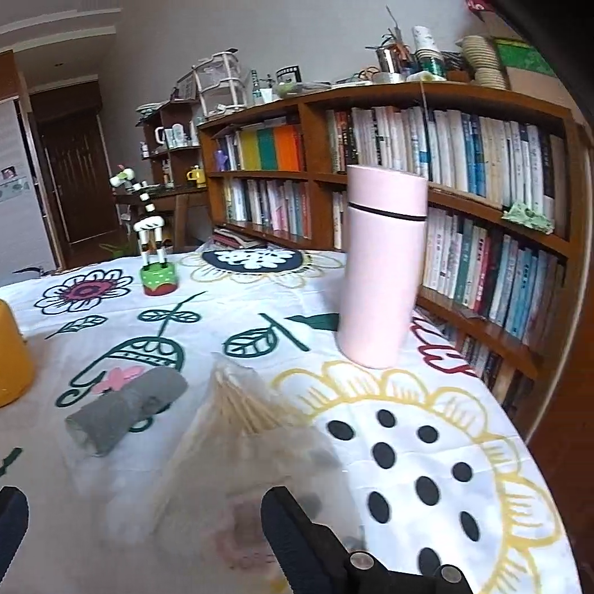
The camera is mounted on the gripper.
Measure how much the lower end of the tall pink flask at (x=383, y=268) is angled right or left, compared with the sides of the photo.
left by 7 deg
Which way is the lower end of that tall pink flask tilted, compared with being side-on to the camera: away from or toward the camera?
away
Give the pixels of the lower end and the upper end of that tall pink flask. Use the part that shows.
(x=364, y=366) and (x=389, y=169)
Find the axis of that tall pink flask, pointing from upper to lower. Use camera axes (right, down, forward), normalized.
x=-0.07, y=0.91, z=0.42
